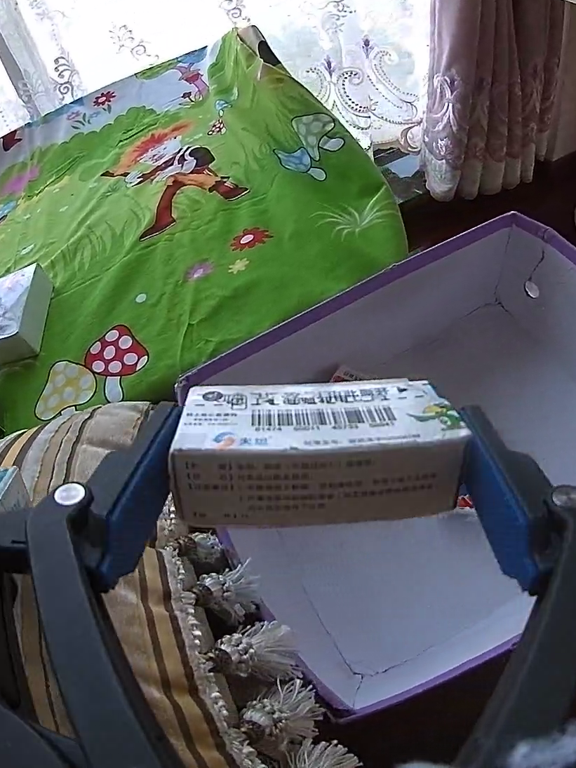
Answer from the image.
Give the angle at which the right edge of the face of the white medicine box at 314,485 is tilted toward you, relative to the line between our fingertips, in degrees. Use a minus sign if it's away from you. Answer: -7
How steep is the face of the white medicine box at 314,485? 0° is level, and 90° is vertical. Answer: 52 degrees.
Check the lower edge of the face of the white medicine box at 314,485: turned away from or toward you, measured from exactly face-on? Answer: Away.
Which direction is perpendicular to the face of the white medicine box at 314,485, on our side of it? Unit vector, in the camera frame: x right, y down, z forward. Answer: [0.05, 0.36, -0.93]
